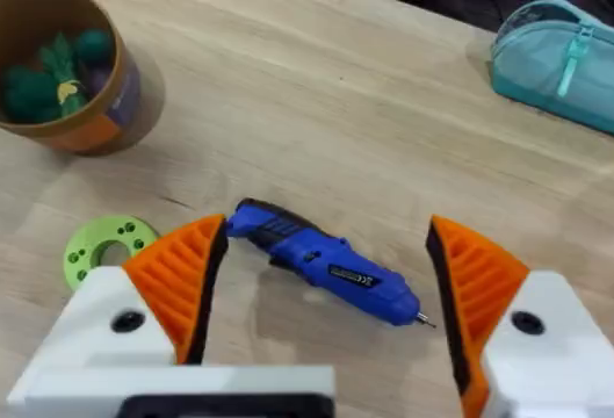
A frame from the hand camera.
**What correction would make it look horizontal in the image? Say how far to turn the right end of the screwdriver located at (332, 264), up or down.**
Turn it 30 degrees up

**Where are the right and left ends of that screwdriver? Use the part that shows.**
(434, 324) and (236, 207)

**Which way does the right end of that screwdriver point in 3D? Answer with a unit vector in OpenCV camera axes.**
(0.86, 0.50, -0.09)

